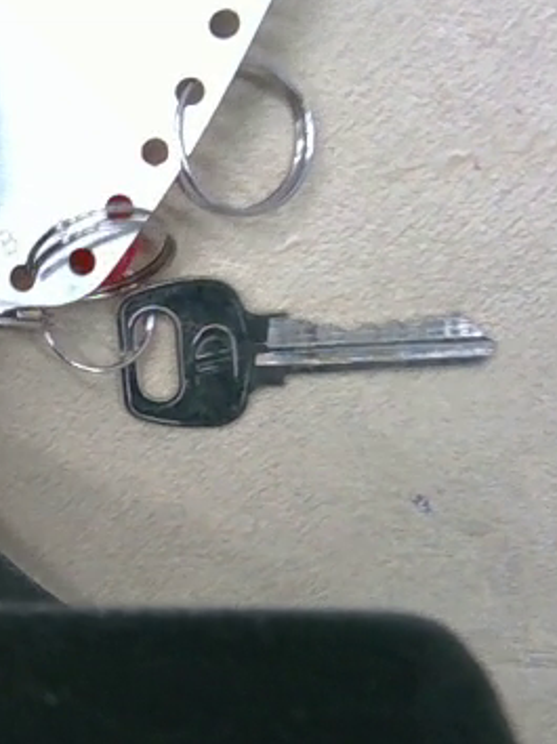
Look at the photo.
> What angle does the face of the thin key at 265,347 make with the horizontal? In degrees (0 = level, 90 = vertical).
0 deg
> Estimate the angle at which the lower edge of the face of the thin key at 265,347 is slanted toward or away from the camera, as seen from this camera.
9 deg away from the camera
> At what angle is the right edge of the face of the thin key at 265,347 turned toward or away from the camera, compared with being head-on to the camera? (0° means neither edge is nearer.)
2 deg away from the camera
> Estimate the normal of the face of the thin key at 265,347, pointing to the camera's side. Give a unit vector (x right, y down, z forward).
[0.04, 0.18, -0.98]
